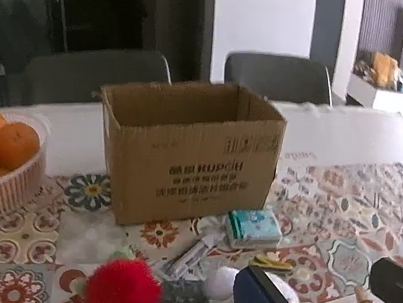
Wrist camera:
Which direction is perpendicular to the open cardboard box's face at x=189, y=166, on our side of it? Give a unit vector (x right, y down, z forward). x=0.32, y=0.53, z=-0.79
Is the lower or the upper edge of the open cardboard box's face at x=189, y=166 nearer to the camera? Upper
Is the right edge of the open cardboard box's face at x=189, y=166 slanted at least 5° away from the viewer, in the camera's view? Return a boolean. True
